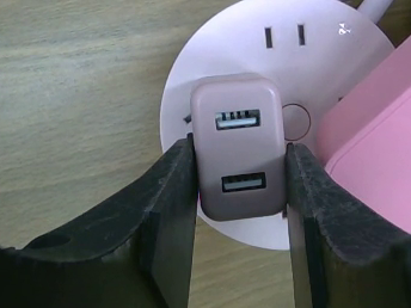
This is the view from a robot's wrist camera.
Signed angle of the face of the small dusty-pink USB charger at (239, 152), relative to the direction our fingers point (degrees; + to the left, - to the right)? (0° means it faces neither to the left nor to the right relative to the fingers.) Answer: -7
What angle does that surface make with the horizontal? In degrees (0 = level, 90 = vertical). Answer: 5 degrees
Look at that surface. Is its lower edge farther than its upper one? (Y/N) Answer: Y
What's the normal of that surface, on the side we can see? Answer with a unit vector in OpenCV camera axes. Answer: (-0.04, 0.24, -0.97)
